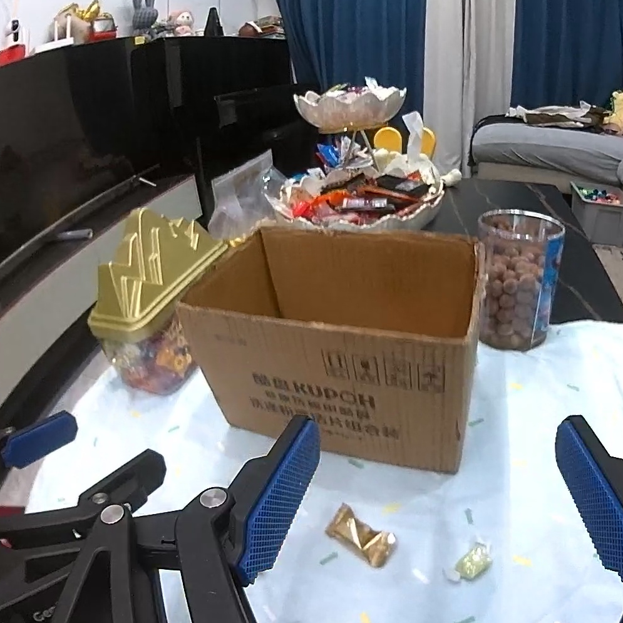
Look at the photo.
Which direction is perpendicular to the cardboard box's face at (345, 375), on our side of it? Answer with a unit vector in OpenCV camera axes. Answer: [-0.42, 0.58, -0.70]
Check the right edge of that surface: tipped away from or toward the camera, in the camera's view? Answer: toward
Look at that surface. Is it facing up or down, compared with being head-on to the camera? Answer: down
